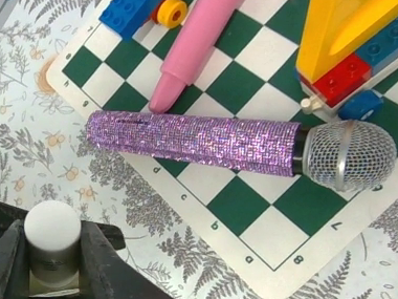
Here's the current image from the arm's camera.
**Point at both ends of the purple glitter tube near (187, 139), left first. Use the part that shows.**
(87, 127) and (298, 153)

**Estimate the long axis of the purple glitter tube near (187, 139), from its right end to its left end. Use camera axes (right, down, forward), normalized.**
[-0.92, -0.14, 0.36]

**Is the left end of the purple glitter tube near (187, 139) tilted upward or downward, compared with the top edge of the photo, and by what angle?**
7 degrees upward

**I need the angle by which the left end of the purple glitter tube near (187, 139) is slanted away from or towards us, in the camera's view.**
24 degrees away from us

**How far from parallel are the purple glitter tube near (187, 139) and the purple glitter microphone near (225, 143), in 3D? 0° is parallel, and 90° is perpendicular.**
1 degree

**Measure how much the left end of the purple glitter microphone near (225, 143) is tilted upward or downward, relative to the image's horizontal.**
7 degrees upward

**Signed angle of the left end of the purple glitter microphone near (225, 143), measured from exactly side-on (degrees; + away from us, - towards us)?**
21

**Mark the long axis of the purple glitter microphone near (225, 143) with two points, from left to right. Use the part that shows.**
(87, 127) and (394, 163)

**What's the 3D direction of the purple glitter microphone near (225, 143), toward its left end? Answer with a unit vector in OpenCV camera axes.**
[-0.92, -0.13, 0.38]

